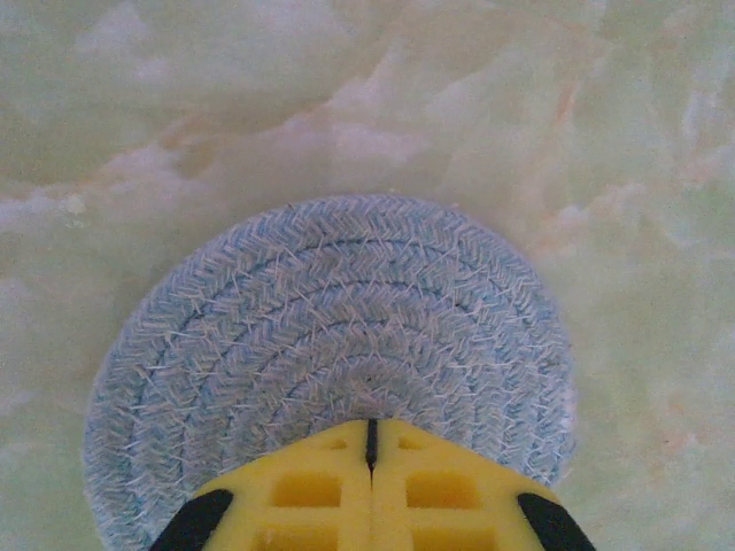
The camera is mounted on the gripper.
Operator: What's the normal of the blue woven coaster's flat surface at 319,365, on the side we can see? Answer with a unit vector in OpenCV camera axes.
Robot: x=0.19, y=0.24, z=-0.95
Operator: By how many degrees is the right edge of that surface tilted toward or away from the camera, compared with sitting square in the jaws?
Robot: 12 deg away
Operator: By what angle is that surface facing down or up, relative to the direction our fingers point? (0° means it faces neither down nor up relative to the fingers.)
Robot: 15 deg up
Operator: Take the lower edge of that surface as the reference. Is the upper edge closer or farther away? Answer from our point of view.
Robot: Closer
